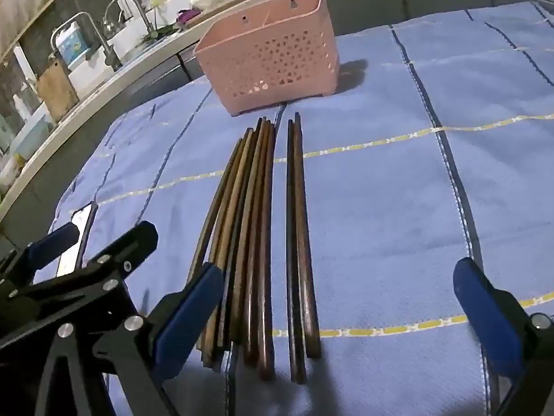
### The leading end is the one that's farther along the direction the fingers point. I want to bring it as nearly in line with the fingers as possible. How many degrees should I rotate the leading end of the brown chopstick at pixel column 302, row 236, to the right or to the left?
Turn it to the right by 9°

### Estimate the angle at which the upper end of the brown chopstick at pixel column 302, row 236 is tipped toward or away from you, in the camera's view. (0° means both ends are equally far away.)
Away from me by 38°

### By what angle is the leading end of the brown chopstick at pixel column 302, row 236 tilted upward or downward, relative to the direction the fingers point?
Upward by 35°

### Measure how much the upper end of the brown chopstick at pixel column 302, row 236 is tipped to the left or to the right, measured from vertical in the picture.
To the left by 4°

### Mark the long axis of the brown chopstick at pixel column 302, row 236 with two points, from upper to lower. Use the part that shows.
column 296, row 112 and column 313, row 358

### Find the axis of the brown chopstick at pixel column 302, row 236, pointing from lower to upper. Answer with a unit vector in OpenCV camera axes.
x=0.01, y=-0.80, z=0.60

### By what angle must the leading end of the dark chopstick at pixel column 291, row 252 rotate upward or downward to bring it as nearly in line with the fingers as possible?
Turn it downward by 35°

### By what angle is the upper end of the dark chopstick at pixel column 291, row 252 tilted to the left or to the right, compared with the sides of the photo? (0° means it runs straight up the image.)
To the left by 2°

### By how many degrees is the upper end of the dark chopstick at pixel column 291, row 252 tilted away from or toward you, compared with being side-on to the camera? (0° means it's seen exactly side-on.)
Away from me by 35°

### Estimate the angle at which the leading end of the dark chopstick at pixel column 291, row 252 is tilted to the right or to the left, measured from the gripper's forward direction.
To the left by 7°

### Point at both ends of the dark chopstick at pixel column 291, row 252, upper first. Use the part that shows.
column 291, row 120 and column 299, row 383

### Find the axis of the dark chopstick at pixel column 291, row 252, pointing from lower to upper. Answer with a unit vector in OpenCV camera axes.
x=0.02, y=-0.81, z=0.59

